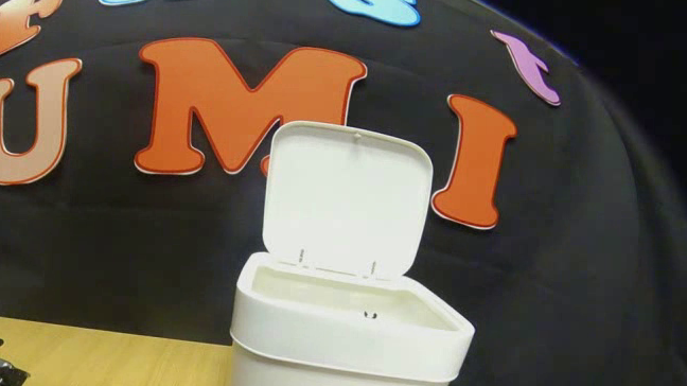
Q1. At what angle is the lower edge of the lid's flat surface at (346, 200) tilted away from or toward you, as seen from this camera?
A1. 2 degrees away

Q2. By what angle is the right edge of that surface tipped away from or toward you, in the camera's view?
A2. 7 degrees away

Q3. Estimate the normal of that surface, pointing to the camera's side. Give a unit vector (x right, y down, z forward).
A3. (0.12, 0.00, -0.99)

